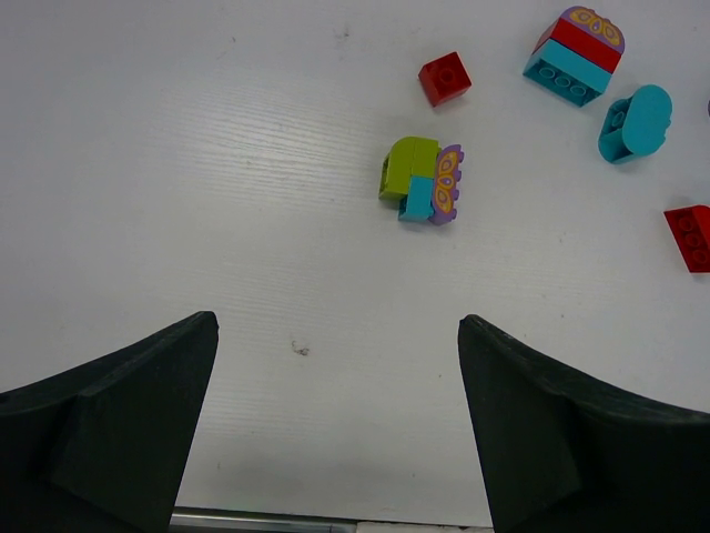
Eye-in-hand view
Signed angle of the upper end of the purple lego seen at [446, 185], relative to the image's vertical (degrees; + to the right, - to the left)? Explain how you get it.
Ends: upper [450, 144]; lower [441, 225]
Result: 7
